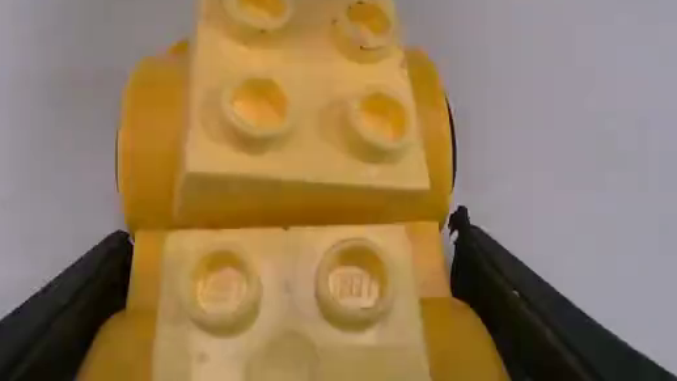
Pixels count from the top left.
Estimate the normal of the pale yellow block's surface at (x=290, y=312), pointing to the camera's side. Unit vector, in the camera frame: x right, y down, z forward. (0.11, -0.29, -0.95)
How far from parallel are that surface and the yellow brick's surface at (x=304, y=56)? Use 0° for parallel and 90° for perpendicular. 8 degrees.
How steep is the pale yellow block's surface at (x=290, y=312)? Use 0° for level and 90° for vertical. 4 degrees.
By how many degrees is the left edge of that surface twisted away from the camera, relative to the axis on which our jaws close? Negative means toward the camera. -2
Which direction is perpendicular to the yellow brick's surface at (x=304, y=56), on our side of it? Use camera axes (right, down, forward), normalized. (0.25, -0.24, -0.94)
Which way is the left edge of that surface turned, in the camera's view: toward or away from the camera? Toward.
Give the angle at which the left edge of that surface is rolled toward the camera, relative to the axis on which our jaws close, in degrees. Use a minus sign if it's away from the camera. 10
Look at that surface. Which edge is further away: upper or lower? Upper.
